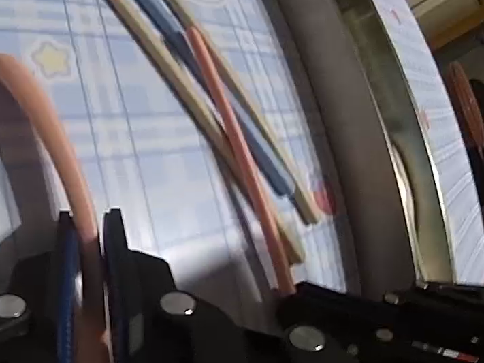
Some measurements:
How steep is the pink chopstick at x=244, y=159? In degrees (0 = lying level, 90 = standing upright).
1°
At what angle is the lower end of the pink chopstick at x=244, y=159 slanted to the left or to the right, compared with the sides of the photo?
Right by 21°
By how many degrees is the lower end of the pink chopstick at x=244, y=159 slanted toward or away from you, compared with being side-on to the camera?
Away by 1°
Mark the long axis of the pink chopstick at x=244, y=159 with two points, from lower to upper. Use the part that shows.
x=289, y=294 and x=189, y=27
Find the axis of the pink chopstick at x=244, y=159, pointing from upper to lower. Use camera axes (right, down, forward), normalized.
[0.36, 0.93, 0.05]
